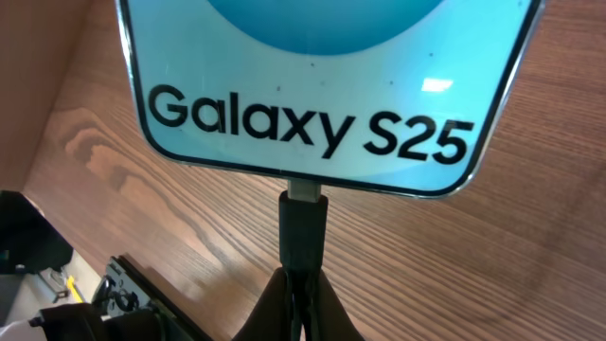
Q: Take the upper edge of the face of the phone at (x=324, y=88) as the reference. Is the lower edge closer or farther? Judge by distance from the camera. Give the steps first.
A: Normal (right, down, forward): x=-0.06, y=0.40, z=-0.92
Result: Farther.
